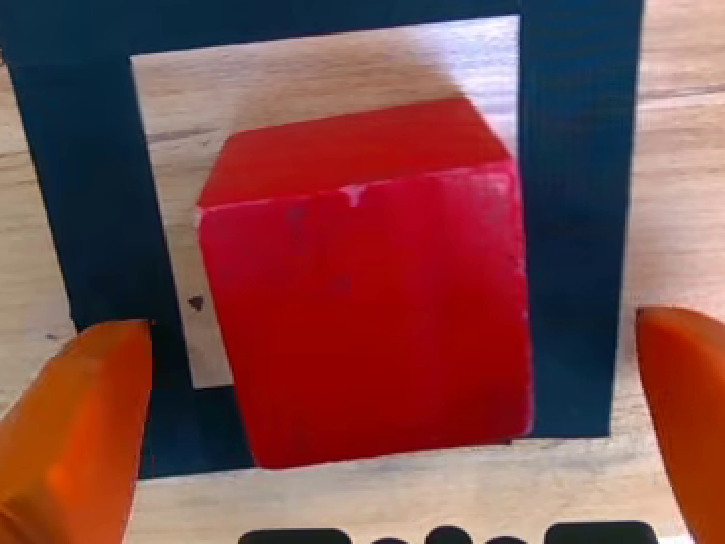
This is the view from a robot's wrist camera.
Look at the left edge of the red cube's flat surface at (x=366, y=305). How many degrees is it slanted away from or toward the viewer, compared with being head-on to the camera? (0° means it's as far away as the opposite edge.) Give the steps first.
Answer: Normal (right, down, forward): (0.05, 0.38, -0.92)
Result: 3° toward the viewer
